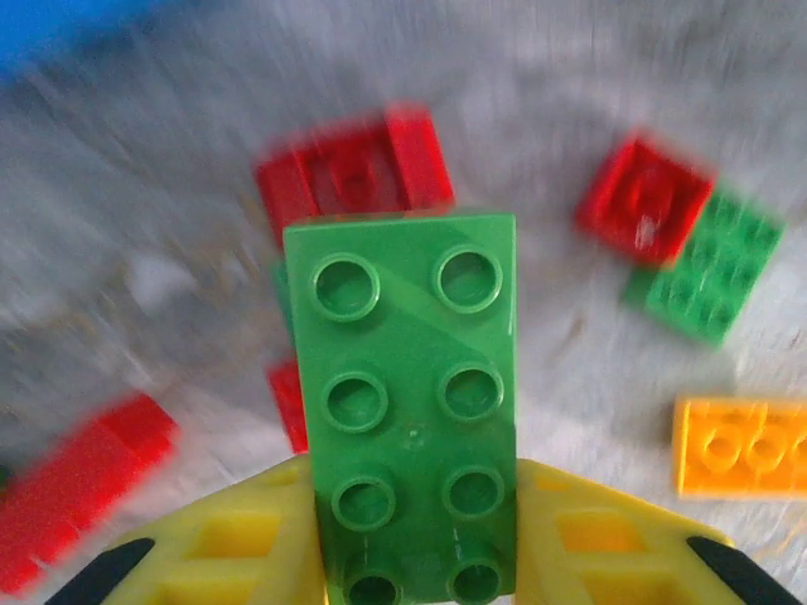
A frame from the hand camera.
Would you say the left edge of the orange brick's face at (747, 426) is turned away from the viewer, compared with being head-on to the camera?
no
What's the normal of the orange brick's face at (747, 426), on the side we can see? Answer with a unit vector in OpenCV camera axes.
x=0.08, y=0.05, z=-1.00
